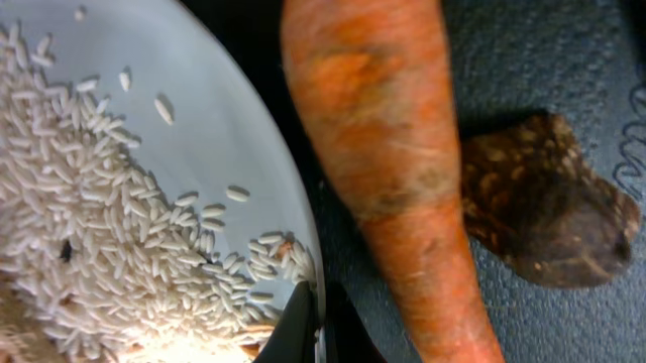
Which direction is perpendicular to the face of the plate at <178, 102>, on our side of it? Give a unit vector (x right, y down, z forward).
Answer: x=0.00, y=0.30, z=-0.95
